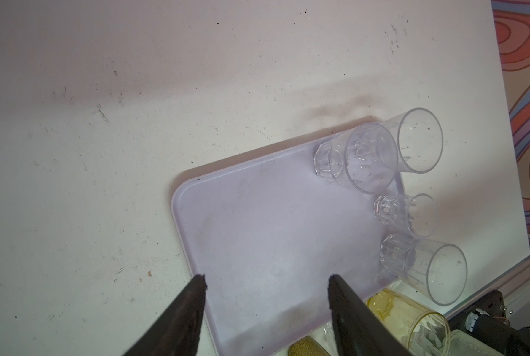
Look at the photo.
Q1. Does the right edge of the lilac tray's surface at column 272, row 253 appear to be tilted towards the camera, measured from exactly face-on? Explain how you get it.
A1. Normal (right, down, forward): [0.27, 0.02, -0.96]
Result: No

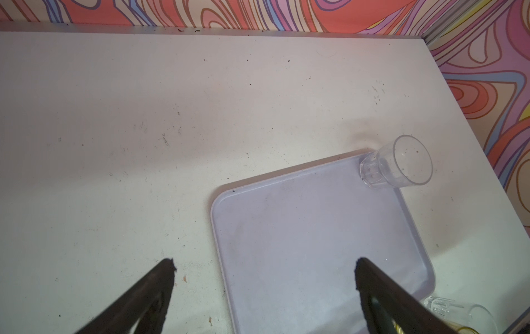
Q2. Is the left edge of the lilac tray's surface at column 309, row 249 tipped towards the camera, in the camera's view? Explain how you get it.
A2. Normal (right, down, forward): [0.27, -0.27, -0.93]
Result: Yes

